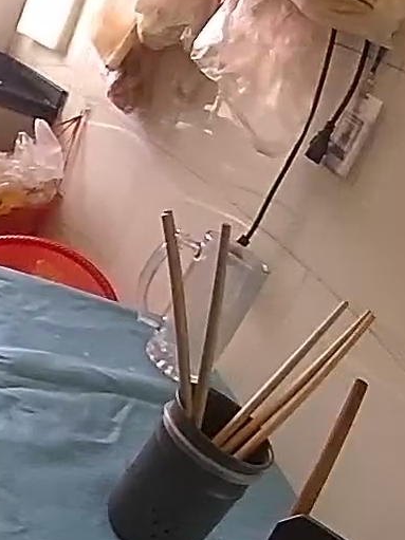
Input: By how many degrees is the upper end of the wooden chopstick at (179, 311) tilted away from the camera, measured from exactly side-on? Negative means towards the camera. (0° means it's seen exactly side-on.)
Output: -15
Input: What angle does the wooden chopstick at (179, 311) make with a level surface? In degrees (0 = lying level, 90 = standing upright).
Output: 55°.
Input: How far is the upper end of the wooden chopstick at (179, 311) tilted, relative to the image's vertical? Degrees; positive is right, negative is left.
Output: -5
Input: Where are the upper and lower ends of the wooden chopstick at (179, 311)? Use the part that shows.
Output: (167, 209) and (185, 413)
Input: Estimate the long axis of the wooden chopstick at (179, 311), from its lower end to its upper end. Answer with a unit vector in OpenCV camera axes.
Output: (-0.08, -0.98, -0.19)
